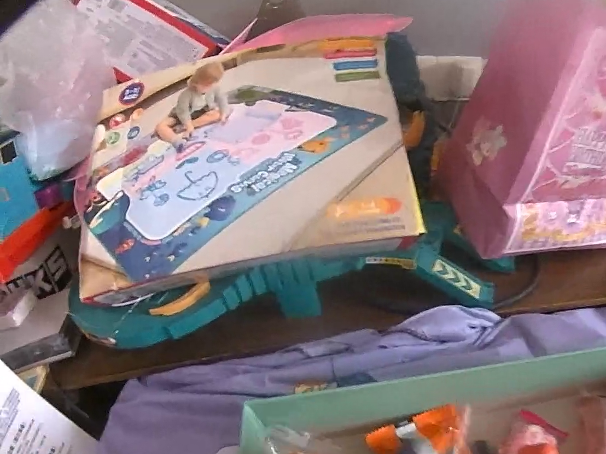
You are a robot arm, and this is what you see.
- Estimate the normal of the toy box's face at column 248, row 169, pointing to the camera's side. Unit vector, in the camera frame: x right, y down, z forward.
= [-0.06, -0.32, -0.95]
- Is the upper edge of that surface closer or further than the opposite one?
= further
